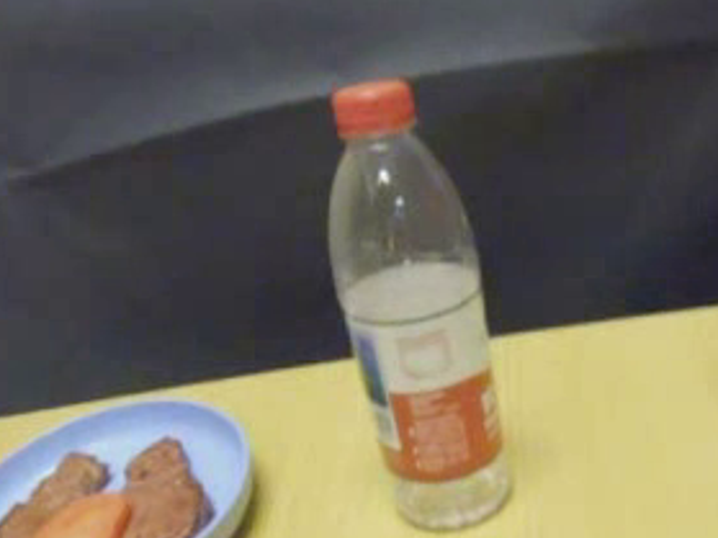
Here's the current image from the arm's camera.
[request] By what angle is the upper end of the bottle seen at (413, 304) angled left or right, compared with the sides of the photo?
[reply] Left by 11°.
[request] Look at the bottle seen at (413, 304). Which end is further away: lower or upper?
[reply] The lower end.
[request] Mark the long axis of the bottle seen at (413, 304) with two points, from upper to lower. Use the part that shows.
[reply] (372, 81) and (456, 528)
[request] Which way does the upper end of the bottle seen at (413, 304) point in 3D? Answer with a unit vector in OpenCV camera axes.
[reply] [-0.18, -0.96, -0.20]
